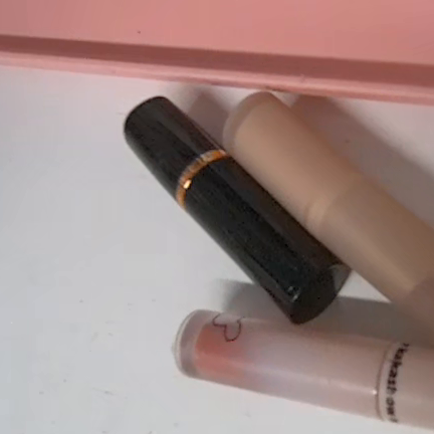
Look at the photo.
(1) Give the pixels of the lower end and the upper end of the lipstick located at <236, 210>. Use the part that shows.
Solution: <327, 307> and <137, 105>
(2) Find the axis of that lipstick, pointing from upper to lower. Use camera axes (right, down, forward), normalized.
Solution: [0.58, 0.60, -0.54]
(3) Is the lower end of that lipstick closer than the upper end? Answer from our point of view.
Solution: yes
